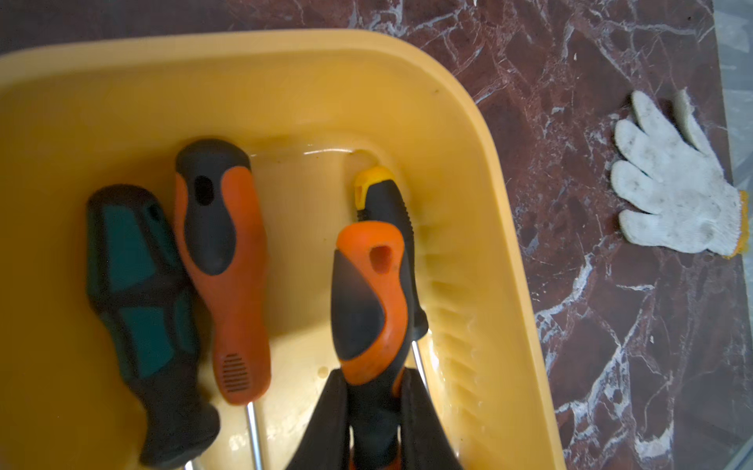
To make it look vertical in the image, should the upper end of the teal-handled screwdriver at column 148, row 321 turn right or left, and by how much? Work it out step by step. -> Ends: upper column 111, row 185; lower column 187, row 463
Result: Turn it right by 15 degrees.
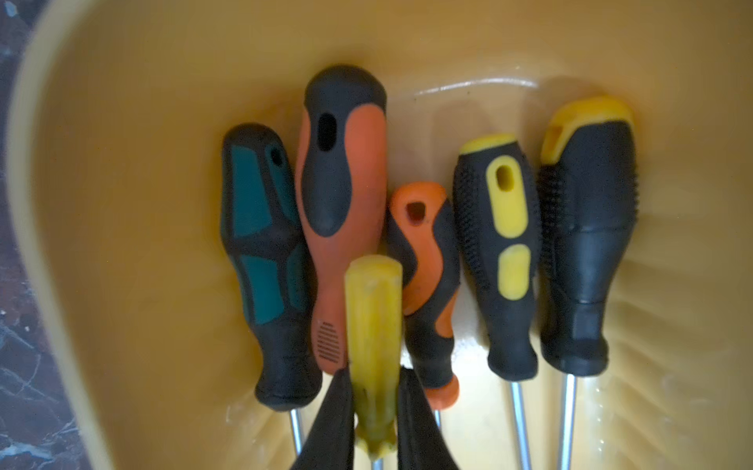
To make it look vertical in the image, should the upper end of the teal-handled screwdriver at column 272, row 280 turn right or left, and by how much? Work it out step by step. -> Ends: upper column 246, row 124; lower column 300, row 452
Result: Turn it right by 9 degrees.
